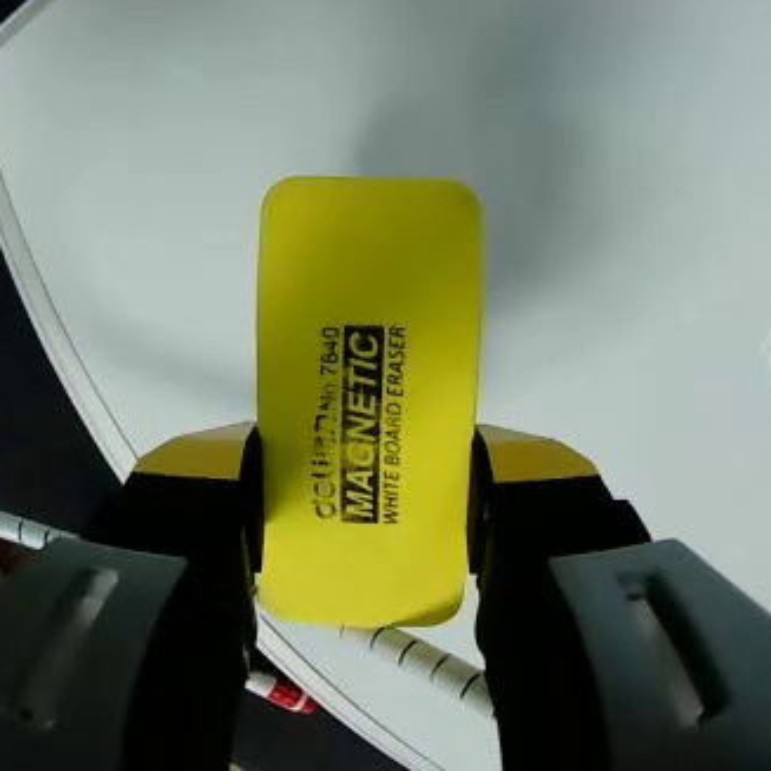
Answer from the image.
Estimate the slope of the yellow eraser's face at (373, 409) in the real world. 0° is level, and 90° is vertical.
6°
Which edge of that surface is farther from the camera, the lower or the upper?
lower
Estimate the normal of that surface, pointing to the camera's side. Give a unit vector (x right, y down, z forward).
(0.01, 0.19, -0.98)
